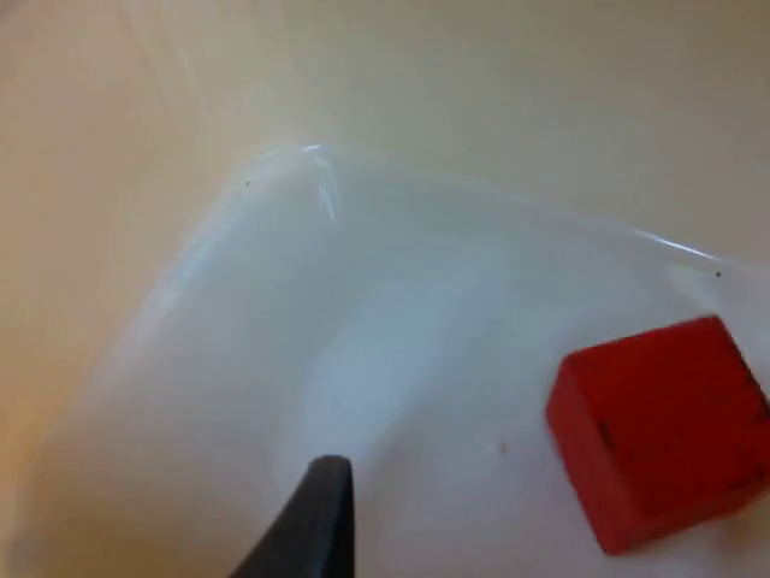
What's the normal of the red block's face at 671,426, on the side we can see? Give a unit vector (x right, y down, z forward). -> [-0.10, -0.51, -0.85]
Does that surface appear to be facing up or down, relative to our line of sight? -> Up
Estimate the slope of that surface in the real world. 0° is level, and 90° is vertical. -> 2°
